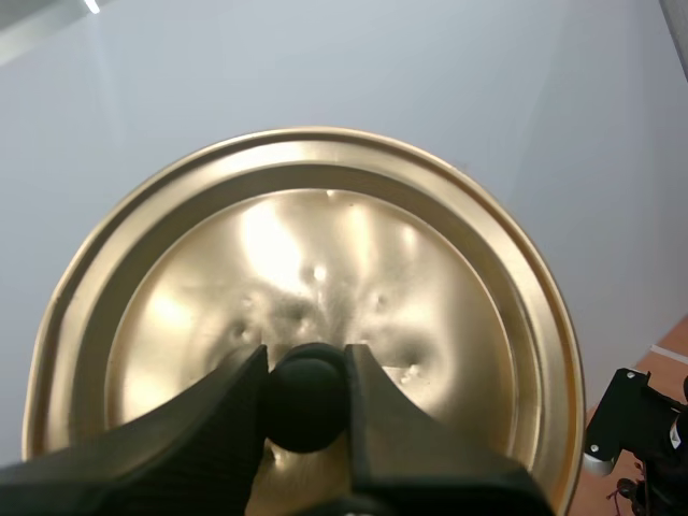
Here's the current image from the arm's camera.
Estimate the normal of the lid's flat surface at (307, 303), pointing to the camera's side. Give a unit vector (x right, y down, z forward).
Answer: (-0.02, -0.11, -0.99)
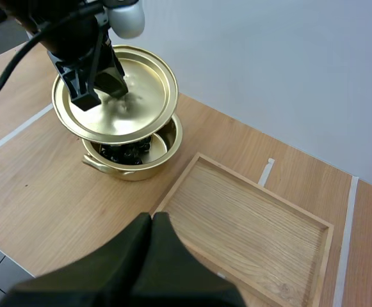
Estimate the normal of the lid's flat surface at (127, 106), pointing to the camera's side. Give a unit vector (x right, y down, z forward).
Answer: (0.16, -0.42, -0.89)
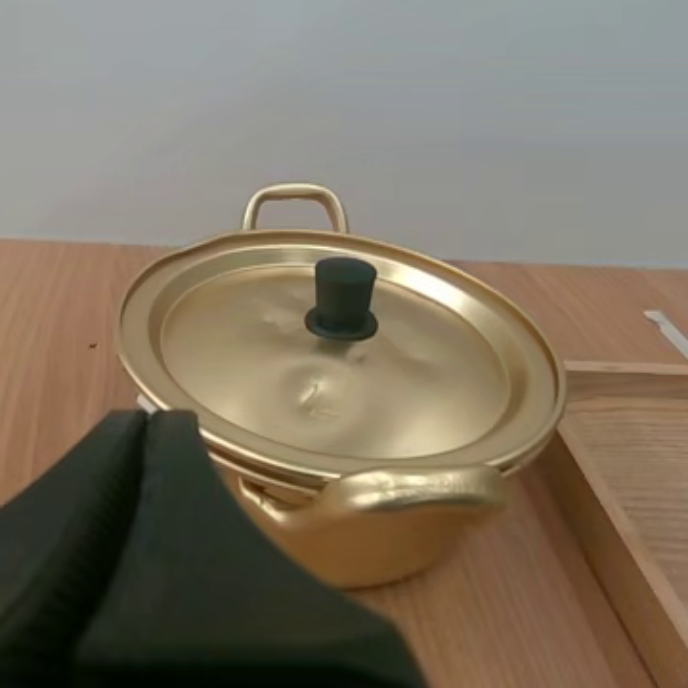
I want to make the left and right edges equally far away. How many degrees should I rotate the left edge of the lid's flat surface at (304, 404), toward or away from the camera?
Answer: Turn it 10 degrees away from the camera
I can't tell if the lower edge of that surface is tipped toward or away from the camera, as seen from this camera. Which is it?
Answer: Toward the camera
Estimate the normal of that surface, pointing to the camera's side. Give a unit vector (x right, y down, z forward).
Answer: (0.14, -0.82, -0.56)
